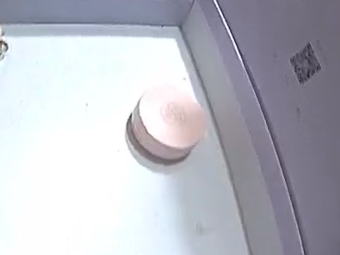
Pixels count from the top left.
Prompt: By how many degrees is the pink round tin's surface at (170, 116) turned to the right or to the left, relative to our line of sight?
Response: right by 25 degrees

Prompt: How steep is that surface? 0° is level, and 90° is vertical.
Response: 1 degree

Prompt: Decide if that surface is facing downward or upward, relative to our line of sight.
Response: up

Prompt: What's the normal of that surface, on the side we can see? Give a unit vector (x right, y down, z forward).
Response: [0.37, -0.47, -0.80]

